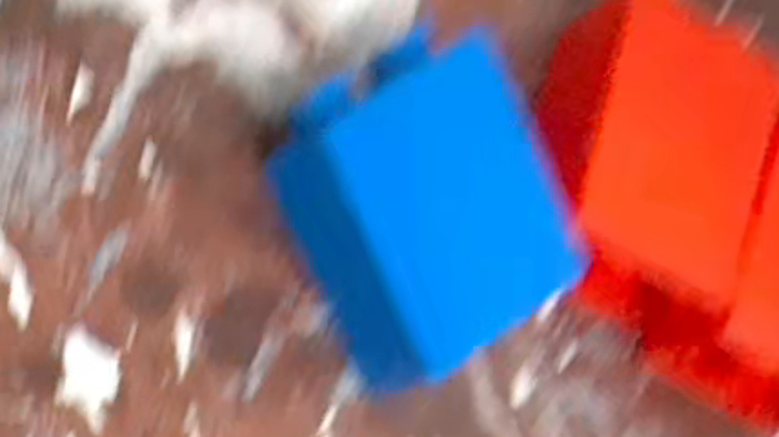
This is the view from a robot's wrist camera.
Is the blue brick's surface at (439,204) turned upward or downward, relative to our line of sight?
Upward
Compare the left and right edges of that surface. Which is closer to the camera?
The left edge
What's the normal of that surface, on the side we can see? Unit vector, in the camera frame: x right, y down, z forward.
x=0.60, y=-0.24, z=-0.76
